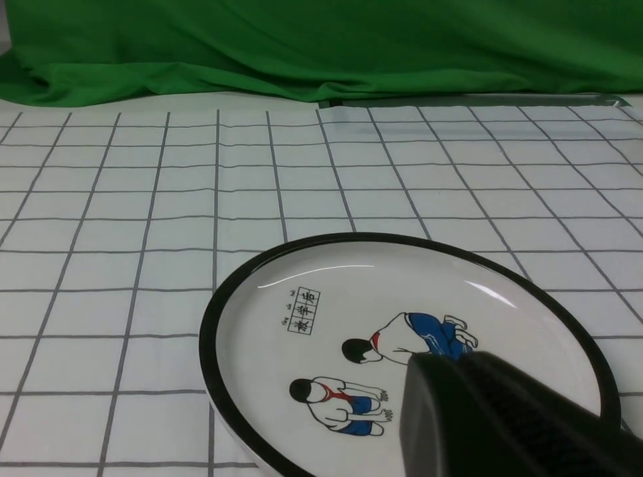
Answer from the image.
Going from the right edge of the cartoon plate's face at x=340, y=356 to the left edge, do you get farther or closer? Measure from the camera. closer
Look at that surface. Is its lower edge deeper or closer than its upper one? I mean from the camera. closer
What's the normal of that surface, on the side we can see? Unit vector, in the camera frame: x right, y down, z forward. x=0.08, y=-0.82, z=-0.57
